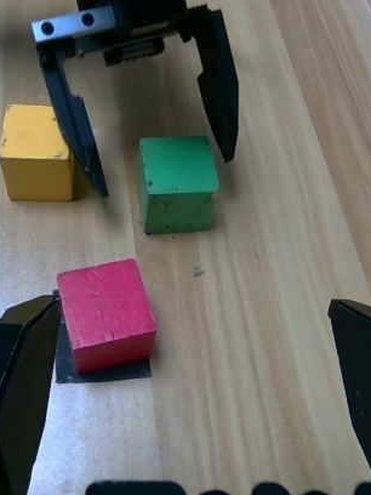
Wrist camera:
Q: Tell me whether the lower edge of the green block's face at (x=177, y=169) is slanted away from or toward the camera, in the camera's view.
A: Toward
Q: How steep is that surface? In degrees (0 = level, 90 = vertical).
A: 1 degree
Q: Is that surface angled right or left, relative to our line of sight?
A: Right
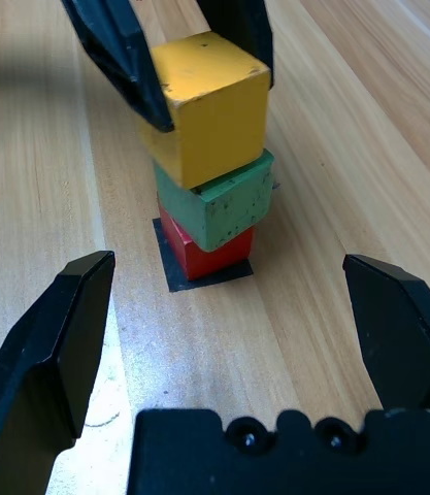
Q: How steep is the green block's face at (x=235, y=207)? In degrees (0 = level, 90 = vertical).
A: 84 degrees
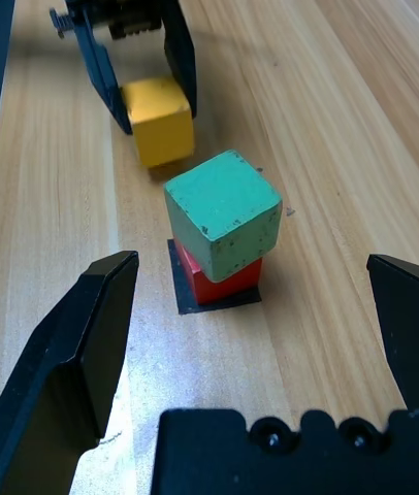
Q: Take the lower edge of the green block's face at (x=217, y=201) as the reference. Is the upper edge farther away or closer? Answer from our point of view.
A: Farther away
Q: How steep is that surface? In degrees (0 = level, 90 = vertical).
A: 2 degrees
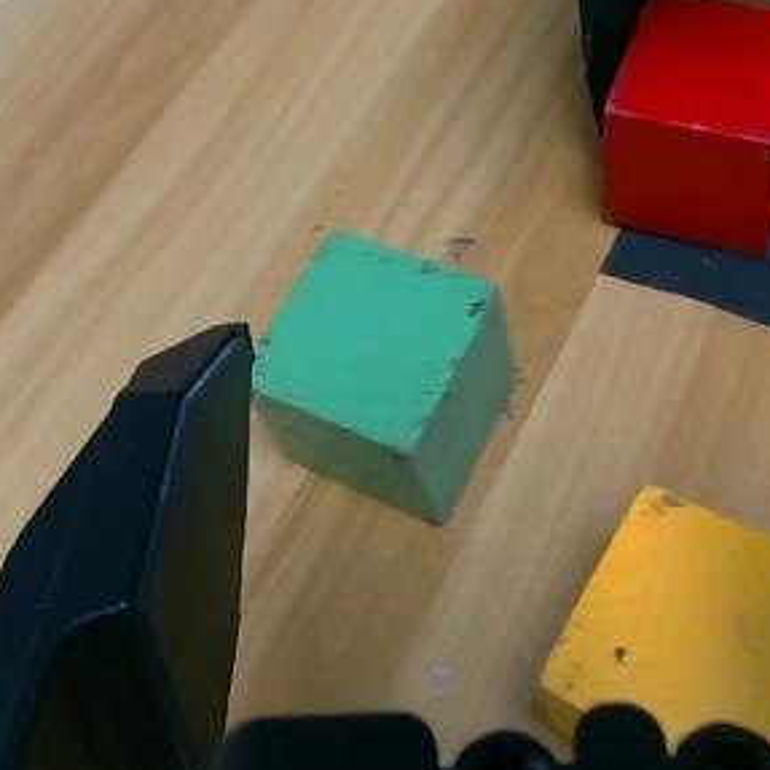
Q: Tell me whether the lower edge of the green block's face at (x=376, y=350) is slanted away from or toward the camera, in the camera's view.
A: Toward
